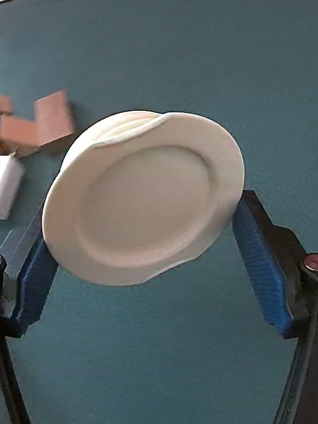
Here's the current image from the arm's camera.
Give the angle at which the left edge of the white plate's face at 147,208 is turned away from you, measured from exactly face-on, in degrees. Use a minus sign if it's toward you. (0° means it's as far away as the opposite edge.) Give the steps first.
Normal (right, down, forward): [0.35, 0.51, -0.79]
Result: -22
